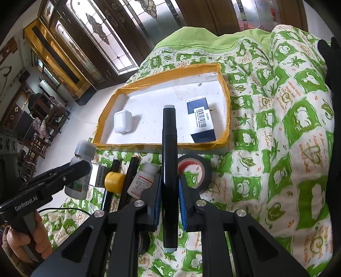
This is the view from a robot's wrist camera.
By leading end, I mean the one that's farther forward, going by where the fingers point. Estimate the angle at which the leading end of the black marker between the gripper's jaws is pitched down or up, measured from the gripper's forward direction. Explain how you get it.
Ends: upper [169, 105]; lower [170, 251]
Axis, lower to upper (right, down, forward): (-0.01, -0.93, 0.38)
Fingers: (0.00, -0.22, 0.98)
Result: 55 deg up

